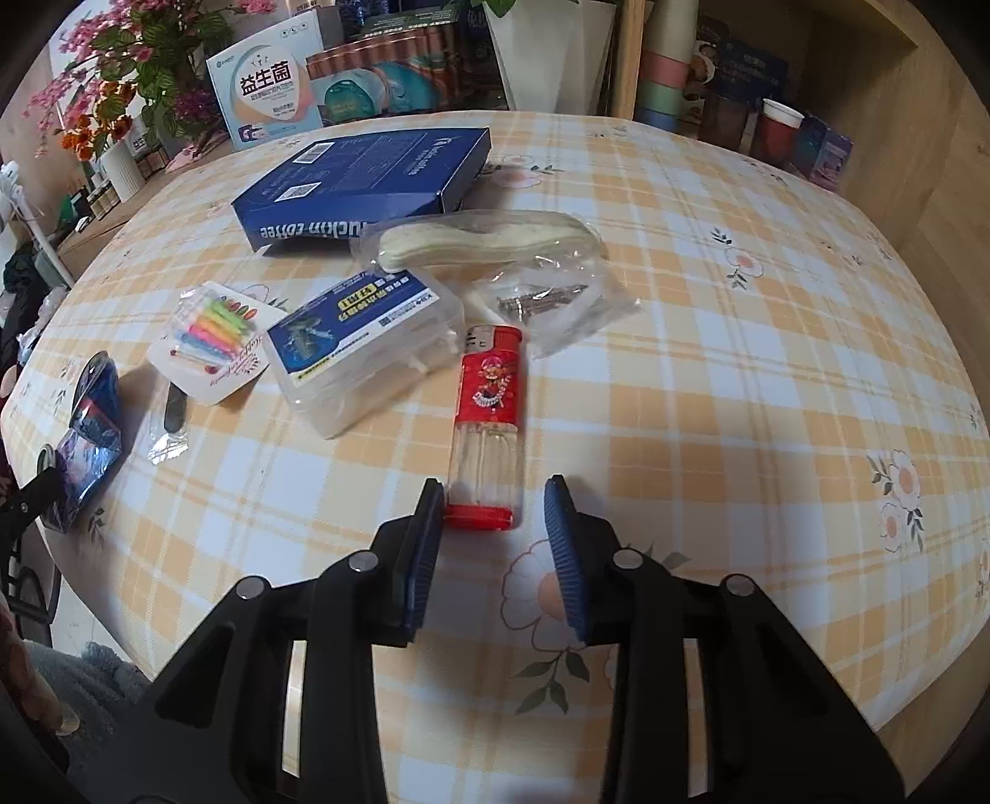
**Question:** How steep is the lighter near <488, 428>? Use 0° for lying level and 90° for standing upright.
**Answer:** 8 degrees

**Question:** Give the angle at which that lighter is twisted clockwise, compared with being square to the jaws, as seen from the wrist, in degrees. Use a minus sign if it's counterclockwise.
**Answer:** 4

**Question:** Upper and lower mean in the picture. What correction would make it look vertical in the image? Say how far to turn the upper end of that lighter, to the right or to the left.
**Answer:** turn it left by 4 degrees

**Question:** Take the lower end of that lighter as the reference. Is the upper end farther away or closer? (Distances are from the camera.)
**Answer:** farther away

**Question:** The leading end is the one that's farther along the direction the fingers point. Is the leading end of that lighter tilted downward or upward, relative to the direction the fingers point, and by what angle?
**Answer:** up by 51 degrees

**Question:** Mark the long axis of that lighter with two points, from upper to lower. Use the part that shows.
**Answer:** <496, 325> and <481, 530>

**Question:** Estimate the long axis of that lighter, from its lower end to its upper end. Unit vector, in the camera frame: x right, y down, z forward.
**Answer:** [0.06, -0.92, 0.40]

